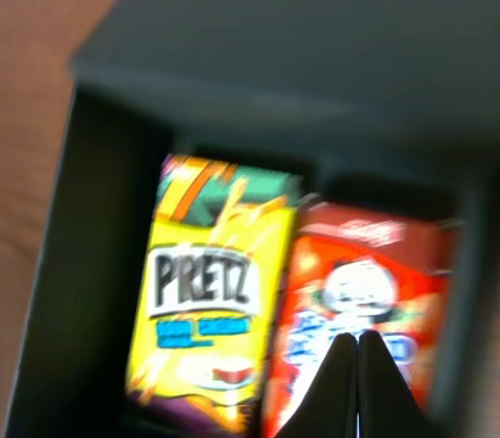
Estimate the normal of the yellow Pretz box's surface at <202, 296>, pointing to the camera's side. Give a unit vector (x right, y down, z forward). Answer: (-0.40, -0.08, -0.91)
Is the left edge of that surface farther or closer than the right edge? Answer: farther
